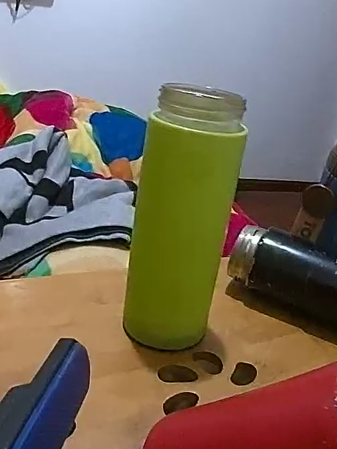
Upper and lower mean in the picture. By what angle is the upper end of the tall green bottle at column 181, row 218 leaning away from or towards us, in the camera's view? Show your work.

Ends: upper column 200, row 86; lower column 165, row 350
Axis, lower to upper (right, down, forward): [0.10, -0.90, -0.43]
Result: 27° towards

